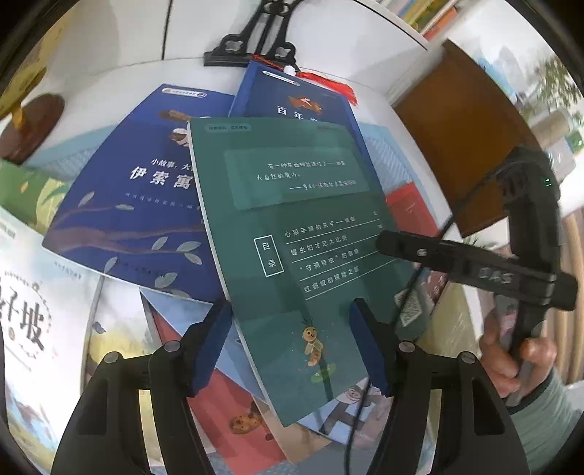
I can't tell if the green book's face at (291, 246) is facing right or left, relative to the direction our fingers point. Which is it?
Right.
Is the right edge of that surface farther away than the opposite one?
Yep.
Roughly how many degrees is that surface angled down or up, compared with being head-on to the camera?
Up by 19 degrees.
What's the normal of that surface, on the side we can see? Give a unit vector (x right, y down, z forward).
[0.41, -0.34, -0.85]
